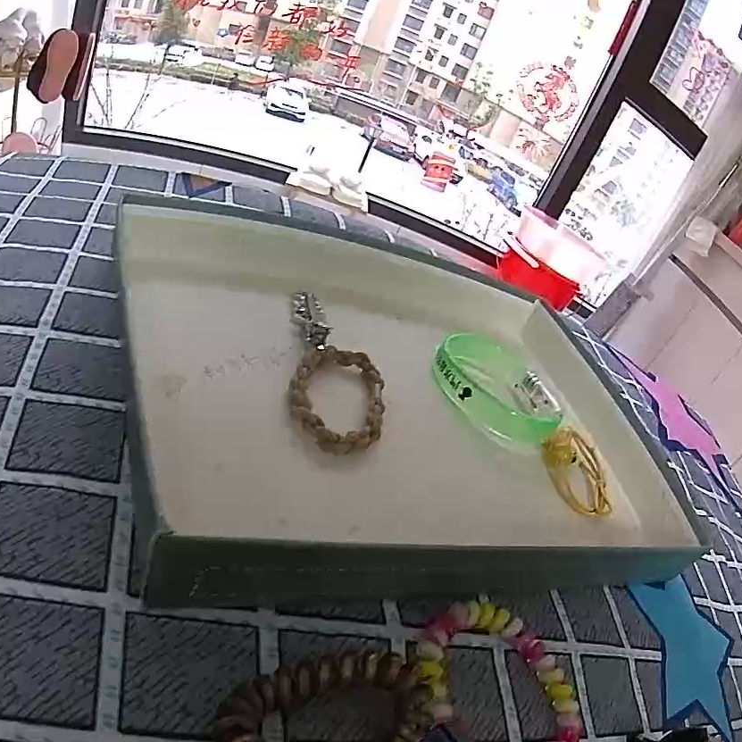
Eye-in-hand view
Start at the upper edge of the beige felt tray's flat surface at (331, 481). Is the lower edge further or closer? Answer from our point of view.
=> closer
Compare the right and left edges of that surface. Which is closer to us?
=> left
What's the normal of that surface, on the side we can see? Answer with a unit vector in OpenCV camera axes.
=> (0.42, -0.75, -0.50)
